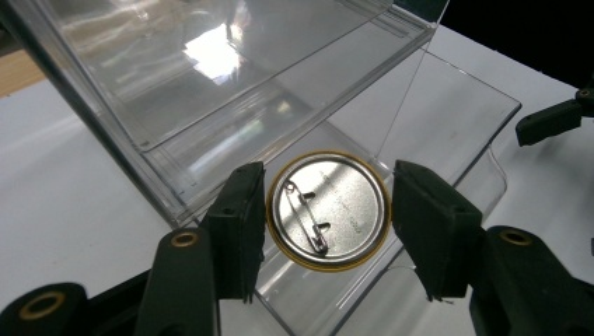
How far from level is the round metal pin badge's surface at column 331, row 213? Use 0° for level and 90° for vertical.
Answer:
12°
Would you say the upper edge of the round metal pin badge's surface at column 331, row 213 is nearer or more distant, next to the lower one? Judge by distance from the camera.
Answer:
more distant
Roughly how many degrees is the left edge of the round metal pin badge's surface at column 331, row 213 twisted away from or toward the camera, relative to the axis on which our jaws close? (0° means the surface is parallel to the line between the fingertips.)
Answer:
toward by 1°
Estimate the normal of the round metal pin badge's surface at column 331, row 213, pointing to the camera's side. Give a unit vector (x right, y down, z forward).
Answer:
[0.01, -0.37, -0.93]
